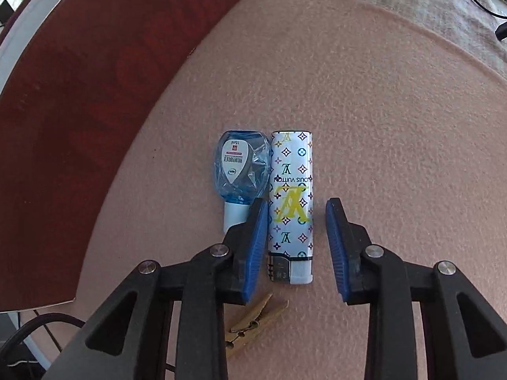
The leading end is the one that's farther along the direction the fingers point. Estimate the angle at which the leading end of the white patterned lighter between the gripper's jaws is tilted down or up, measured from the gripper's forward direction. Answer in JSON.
{"direction": "up", "degrees": 55}
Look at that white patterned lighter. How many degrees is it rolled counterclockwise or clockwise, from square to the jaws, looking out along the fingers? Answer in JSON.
{"direction": "clockwise", "degrees": 1}
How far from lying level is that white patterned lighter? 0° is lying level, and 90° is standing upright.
2°
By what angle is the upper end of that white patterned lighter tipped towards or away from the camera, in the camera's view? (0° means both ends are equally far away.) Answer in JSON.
{"direction": "away", "degrees": 5}
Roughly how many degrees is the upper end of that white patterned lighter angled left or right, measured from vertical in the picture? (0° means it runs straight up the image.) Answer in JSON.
{"direction": "right", "degrees": 1}
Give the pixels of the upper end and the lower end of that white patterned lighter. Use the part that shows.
(292, 130) and (290, 284)
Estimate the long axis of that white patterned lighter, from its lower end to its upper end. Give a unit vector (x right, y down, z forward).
[0.05, -0.99, 0.15]
